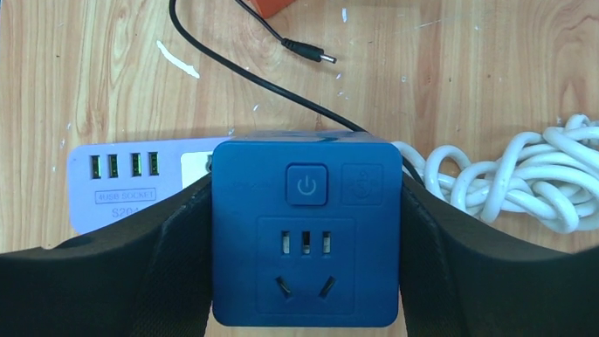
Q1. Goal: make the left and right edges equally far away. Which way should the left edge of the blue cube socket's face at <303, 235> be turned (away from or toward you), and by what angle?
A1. turn it toward me by 4 degrees

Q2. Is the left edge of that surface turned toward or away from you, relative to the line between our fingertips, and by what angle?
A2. away from me by 1 degree

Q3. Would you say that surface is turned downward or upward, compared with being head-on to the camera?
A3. downward

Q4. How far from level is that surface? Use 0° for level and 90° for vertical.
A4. 3 degrees

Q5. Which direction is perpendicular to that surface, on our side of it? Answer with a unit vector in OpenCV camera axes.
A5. x=-0.09, y=0.09, z=-0.99

